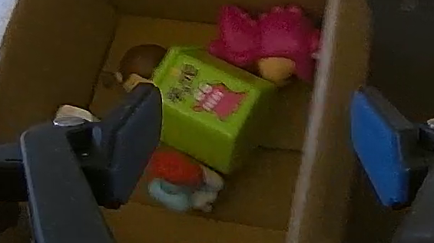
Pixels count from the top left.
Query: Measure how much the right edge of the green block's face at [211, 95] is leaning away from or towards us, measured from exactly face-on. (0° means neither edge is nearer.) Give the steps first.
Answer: Normal (right, down, forward): x=-0.07, y=-0.40, z=-0.91
Result: 5° towards us
